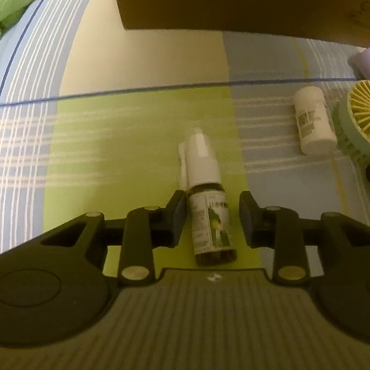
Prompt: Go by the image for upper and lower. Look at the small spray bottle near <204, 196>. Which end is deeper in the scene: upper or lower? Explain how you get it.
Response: Ends: lower <217, 264>; upper <191, 128>
Axis, upper to lower (right, down, forward): [0.12, 0.86, -0.49]
Result: upper

